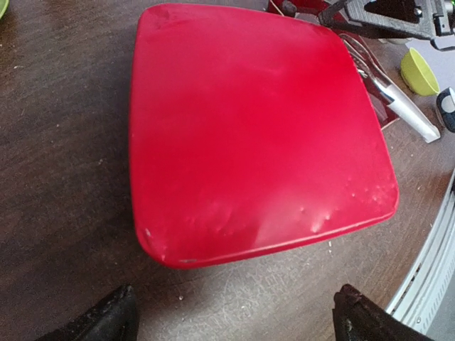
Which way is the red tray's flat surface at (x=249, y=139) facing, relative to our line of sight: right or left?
right
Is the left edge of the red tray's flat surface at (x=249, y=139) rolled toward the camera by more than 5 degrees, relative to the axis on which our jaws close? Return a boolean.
true
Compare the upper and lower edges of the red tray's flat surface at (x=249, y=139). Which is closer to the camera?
the lower edge
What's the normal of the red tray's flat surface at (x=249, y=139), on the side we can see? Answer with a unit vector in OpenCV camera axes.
(0.25, -0.27, -0.93)
